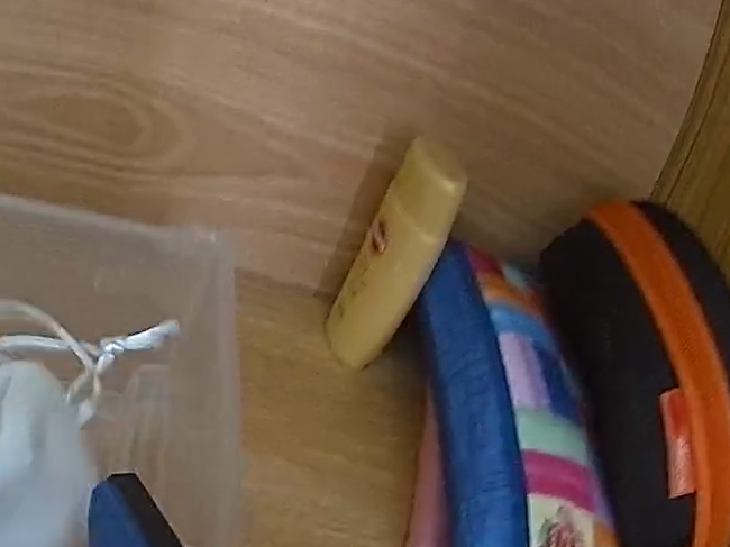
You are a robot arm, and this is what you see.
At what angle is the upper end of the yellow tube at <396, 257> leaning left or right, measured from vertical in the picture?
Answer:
Right by 25 degrees
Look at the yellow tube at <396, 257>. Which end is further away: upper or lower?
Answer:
Lower
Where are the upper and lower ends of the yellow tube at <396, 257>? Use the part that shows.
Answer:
<442, 147> and <342, 363>
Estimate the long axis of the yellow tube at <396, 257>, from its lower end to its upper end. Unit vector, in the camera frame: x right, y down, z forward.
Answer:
x=0.40, y=-0.78, z=-0.48
